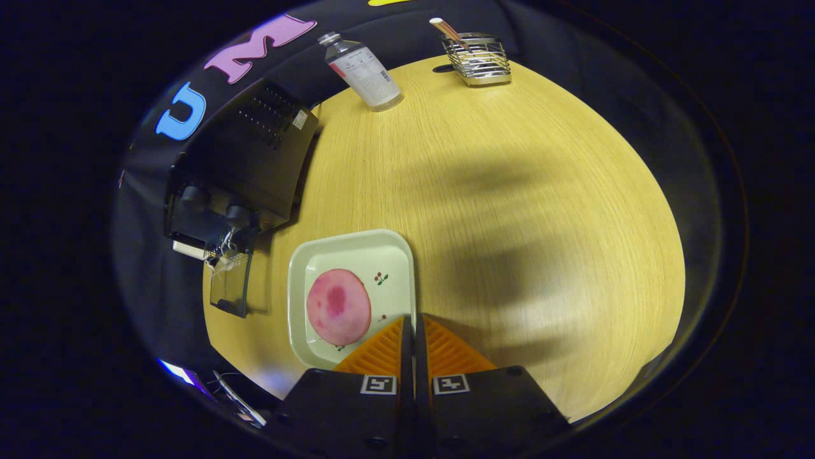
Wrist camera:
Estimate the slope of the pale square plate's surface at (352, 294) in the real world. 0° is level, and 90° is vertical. 6 degrees
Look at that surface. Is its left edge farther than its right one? yes
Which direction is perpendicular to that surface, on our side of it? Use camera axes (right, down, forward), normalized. [-0.35, -0.34, -0.87]
